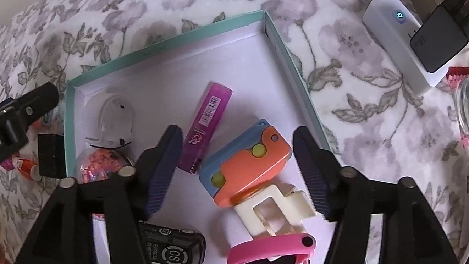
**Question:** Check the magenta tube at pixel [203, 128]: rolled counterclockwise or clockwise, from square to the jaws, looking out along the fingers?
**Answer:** CW

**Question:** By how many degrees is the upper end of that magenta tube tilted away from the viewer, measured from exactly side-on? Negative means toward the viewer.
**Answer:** 5

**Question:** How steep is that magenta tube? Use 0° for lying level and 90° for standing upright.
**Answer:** 1°

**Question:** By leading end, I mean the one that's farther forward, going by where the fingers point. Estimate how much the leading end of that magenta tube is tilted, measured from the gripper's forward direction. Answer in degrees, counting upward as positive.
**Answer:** 52

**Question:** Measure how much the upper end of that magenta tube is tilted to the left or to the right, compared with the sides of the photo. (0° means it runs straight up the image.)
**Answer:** 21° right

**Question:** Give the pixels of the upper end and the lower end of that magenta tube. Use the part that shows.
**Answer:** [220, 84] and [186, 171]

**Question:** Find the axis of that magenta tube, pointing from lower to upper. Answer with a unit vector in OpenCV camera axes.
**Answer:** (0.33, -0.94, 0.12)

